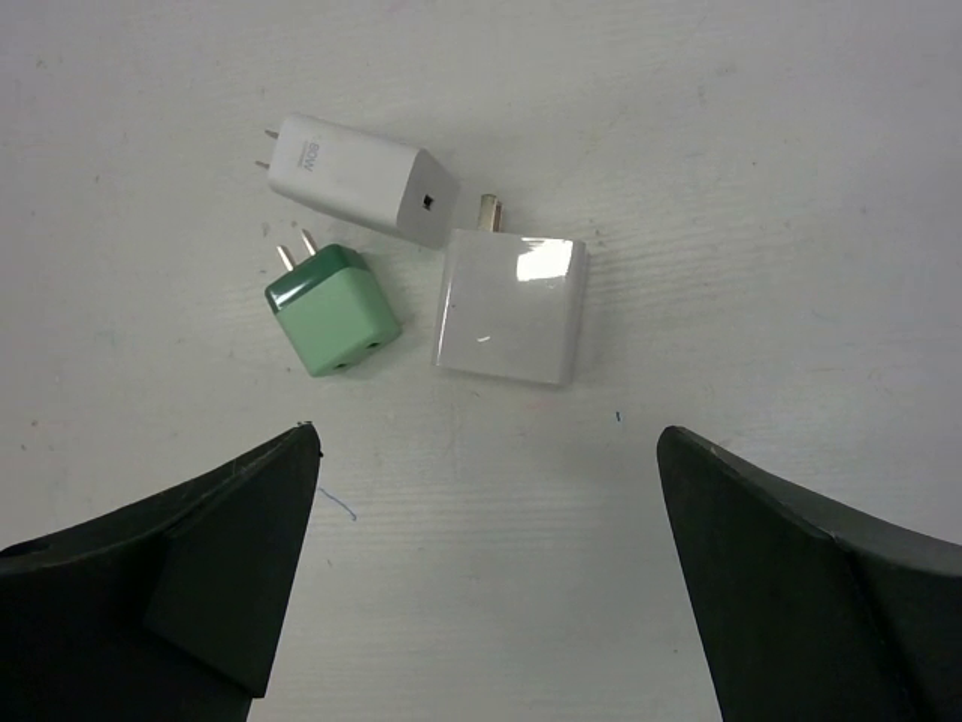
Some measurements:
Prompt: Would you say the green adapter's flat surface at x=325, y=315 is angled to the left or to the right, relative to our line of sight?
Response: Left

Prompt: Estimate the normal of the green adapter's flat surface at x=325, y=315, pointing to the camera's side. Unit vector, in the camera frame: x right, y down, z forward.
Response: x=-0.21, y=0.05, z=-0.98

